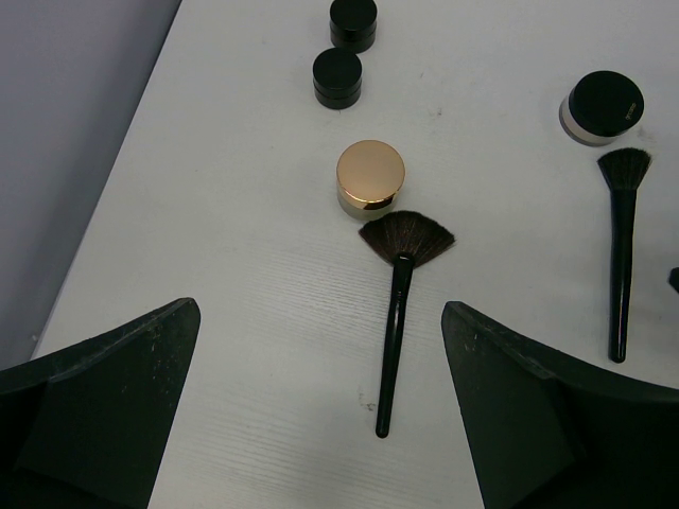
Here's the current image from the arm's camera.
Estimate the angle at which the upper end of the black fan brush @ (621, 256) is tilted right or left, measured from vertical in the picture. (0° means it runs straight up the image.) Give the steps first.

Ends: upper (625, 149); lower (617, 362)
Result: right by 2 deg

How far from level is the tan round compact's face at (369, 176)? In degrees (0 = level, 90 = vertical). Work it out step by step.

Normal (right, down, forward): [-0.01, -0.22, -0.98]
Up: [-0.01, -0.25, -0.97]
Result: 2 deg

